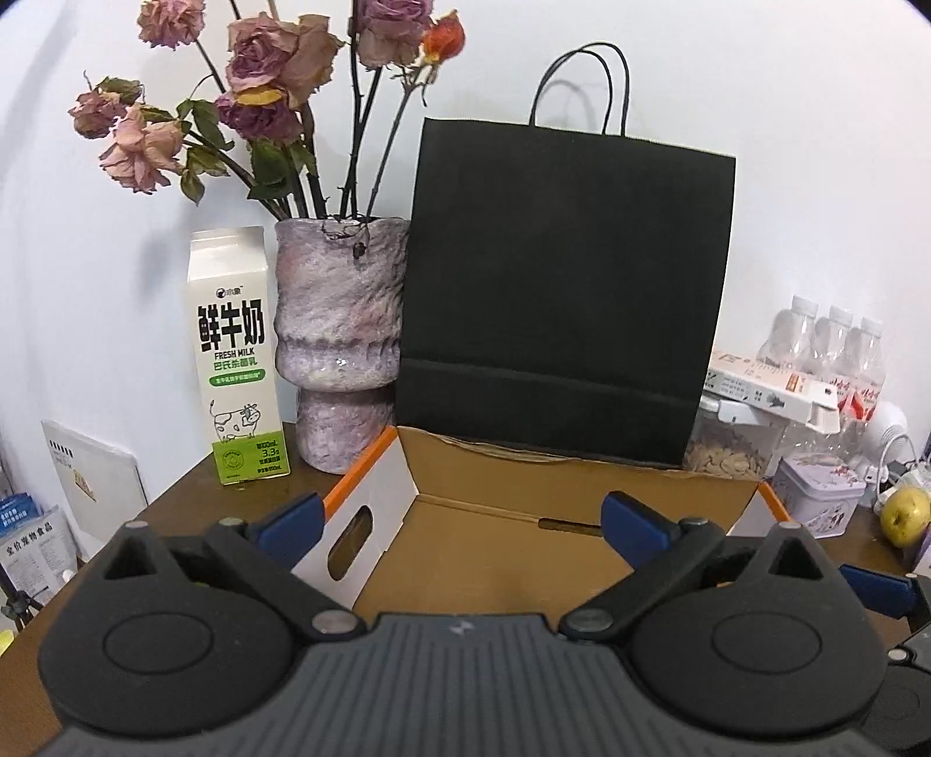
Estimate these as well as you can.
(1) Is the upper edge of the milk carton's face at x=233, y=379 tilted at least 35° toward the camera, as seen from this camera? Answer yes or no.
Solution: no
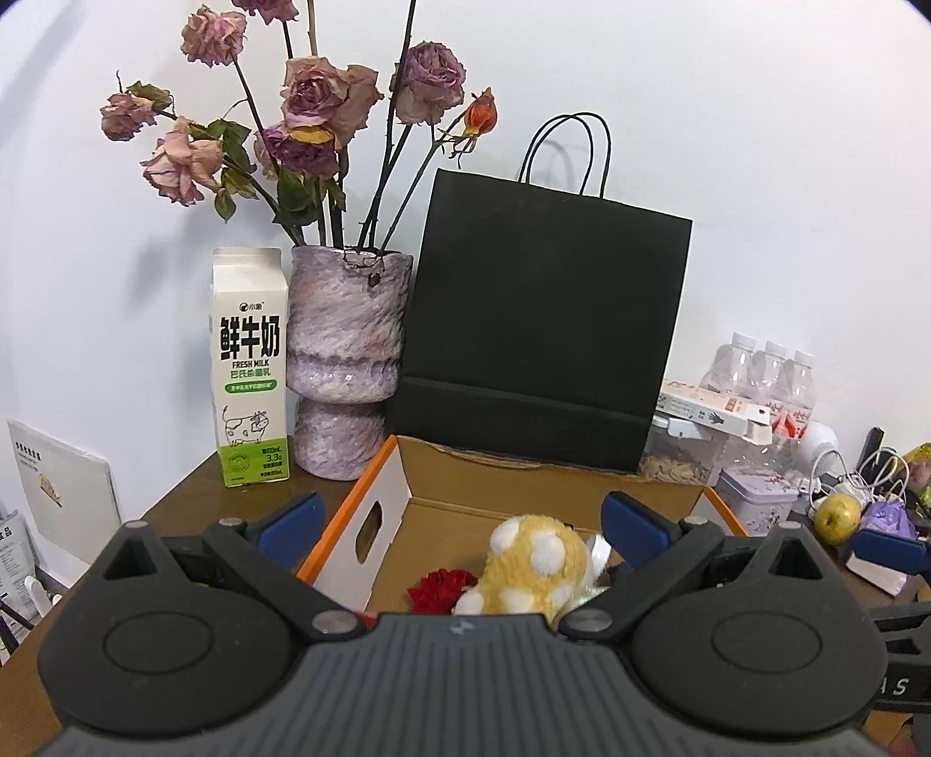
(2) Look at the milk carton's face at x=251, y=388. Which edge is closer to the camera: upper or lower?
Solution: upper
